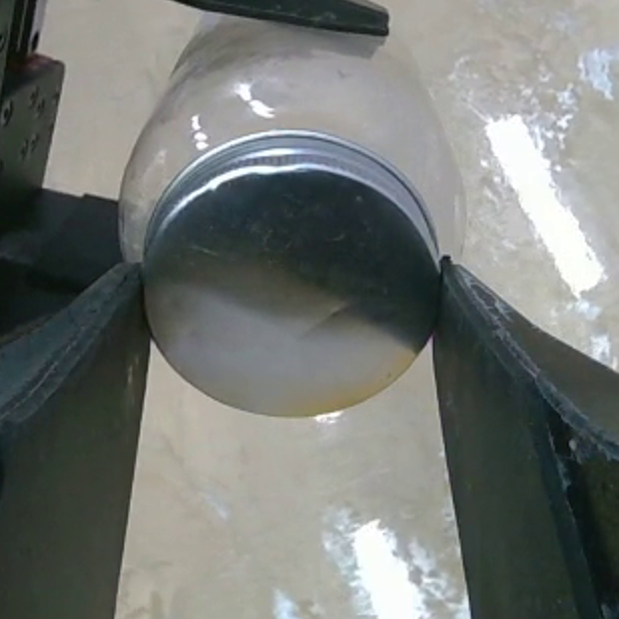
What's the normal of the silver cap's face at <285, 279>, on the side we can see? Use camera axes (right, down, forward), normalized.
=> x=0.01, y=0.48, z=-0.88
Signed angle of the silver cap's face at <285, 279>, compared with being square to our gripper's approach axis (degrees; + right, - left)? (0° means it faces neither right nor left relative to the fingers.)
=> 0
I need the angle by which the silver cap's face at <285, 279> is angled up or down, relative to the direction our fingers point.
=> up by 31 degrees
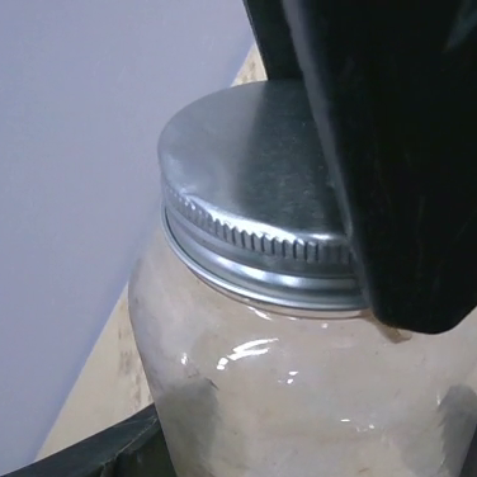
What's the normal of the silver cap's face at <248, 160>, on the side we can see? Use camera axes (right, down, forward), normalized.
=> x=-0.09, y=-0.81, z=-0.58
